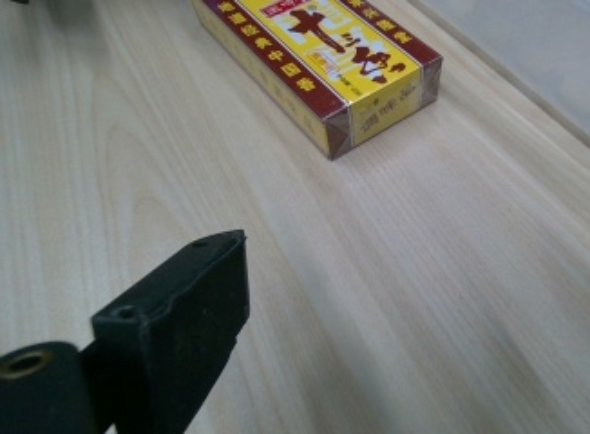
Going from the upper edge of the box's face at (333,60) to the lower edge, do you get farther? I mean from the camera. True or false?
false
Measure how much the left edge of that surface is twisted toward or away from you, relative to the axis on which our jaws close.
0°
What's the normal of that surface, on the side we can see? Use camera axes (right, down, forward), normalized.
[-0.18, -0.51, -0.84]
